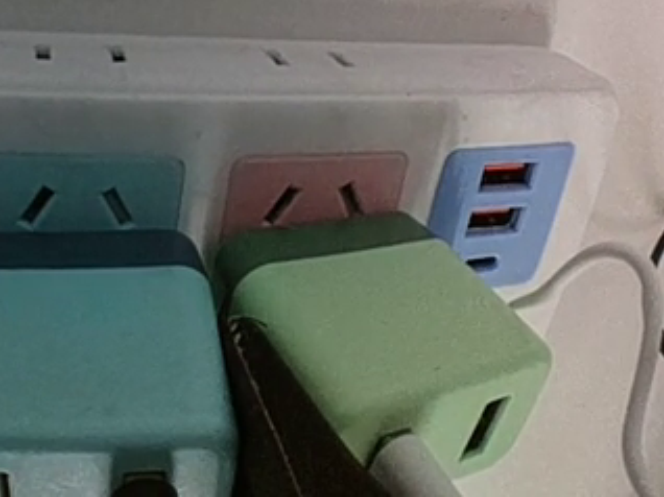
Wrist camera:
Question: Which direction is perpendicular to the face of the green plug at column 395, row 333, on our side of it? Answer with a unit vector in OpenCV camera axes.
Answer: [0.19, -0.81, -0.55]

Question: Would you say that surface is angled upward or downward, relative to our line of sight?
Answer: Upward

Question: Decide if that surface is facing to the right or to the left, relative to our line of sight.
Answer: To the right

